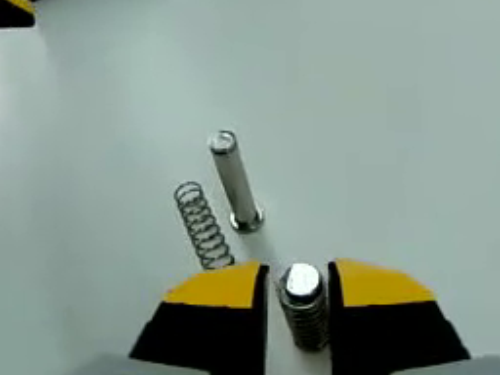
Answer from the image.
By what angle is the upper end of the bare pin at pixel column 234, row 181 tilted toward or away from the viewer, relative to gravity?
away by 1°
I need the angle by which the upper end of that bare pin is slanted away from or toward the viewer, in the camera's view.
toward by 49°
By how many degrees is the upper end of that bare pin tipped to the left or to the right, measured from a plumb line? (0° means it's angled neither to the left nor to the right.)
left by 1°
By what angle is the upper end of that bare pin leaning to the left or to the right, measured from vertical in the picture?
left by 19°
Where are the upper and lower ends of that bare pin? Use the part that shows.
column 217, row 131 and column 252, row 231
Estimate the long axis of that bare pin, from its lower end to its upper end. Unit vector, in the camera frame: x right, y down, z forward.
x=-0.19, y=-0.62, z=-0.76
